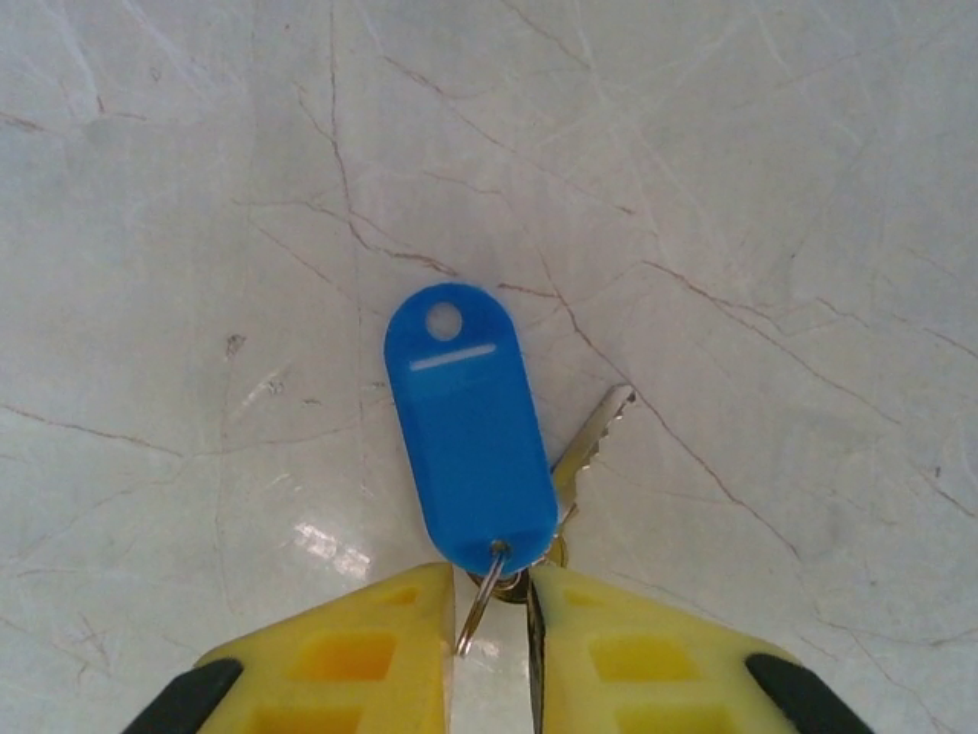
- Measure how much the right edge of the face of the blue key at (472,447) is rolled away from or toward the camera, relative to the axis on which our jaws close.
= 2° toward.
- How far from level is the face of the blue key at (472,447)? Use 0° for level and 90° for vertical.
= 6°.
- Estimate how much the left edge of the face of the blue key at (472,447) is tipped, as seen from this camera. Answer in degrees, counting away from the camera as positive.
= 3
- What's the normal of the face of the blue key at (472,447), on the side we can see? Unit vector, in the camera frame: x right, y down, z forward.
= x=-0.03, y=-0.01, z=-1.00
